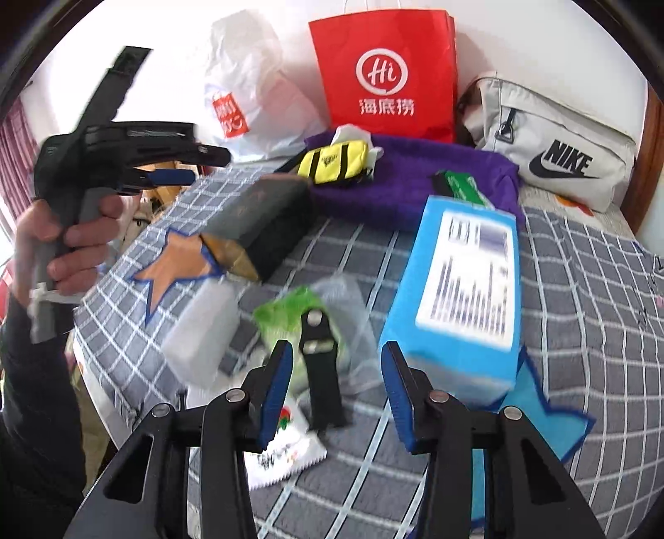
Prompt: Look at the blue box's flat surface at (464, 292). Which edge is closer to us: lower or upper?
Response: lower

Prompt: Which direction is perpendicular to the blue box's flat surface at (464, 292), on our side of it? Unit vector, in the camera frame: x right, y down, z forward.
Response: (-0.18, -0.64, -0.75)

